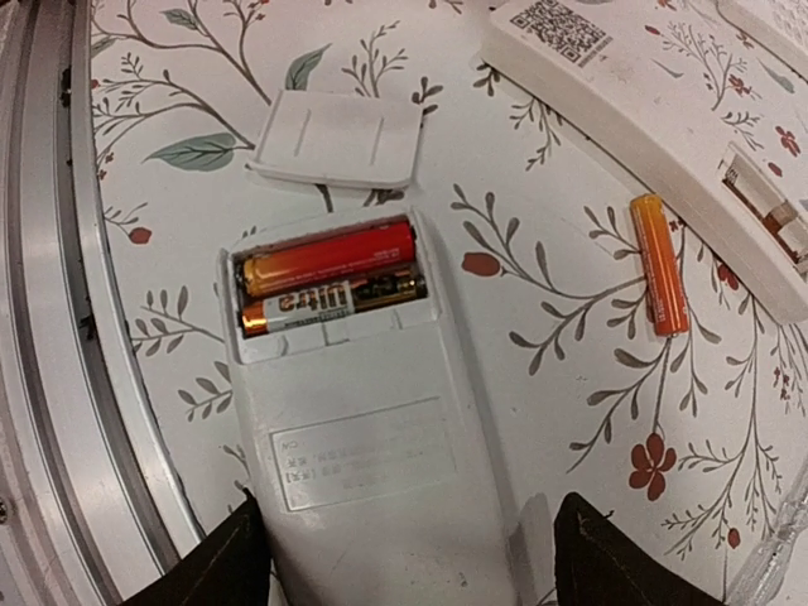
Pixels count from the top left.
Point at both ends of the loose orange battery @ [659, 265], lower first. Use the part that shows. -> [673, 335] and [642, 195]
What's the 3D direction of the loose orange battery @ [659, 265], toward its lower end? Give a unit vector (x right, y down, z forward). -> (0.07, 0.97, -0.23)
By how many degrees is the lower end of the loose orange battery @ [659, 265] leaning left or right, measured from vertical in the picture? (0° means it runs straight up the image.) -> right by 13 degrees
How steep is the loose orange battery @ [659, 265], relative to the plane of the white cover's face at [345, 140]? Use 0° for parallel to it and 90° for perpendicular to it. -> 2 degrees
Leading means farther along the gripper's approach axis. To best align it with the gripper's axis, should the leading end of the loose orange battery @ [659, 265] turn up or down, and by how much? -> turn it down by 51 degrees
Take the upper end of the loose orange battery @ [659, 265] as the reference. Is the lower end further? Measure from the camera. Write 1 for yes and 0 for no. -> 0
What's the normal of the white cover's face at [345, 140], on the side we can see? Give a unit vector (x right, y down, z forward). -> (0.03, -0.26, -0.96)
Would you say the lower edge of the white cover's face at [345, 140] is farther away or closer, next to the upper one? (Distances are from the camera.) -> closer
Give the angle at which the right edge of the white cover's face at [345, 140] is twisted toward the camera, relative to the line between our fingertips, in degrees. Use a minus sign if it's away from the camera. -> -3
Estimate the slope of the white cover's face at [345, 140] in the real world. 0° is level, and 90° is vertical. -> 2 degrees
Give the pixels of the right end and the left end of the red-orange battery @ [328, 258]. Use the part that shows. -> [413, 238] and [243, 280]
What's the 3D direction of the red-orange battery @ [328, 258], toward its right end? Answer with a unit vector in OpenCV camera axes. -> (0.97, -0.24, 0.07)
